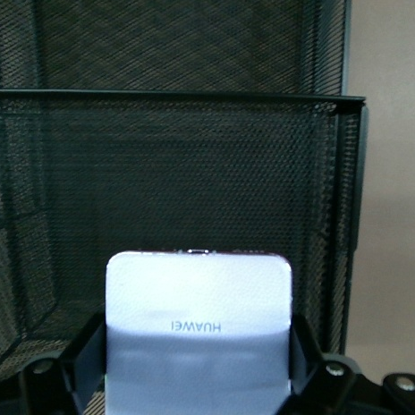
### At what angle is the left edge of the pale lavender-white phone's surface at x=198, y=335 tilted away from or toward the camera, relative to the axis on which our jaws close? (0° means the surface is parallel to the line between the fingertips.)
1 degree away

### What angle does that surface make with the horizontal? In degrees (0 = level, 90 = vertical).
16 degrees

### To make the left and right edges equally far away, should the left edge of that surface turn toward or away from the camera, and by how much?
turn it 5 degrees toward the camera

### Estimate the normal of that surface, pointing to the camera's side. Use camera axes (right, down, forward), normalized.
x=-0.06, y=-0.09, z=-0.99

